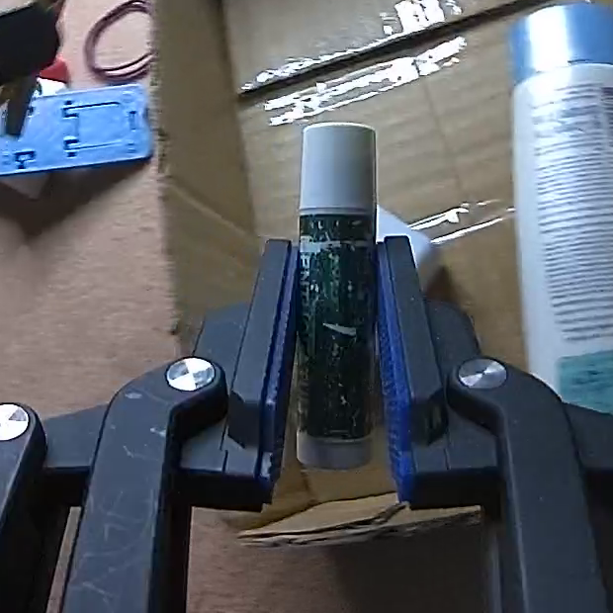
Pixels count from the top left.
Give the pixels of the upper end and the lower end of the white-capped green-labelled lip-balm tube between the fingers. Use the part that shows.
(342, 124) and (333, 469)
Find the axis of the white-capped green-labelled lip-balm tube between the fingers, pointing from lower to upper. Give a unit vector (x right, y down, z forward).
[0.03, -1.00, -0.02]
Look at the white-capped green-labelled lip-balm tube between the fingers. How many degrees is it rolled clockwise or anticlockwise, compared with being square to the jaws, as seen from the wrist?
2 degrees clockwise
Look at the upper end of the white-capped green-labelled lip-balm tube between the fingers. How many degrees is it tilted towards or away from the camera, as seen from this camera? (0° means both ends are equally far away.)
1 degree towards
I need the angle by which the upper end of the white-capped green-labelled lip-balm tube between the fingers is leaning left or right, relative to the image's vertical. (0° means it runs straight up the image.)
2 degrees right
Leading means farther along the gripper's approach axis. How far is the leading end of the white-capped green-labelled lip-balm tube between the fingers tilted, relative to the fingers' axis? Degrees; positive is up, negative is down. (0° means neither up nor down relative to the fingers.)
57
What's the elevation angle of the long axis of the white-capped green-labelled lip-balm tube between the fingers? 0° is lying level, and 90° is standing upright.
12 degrees
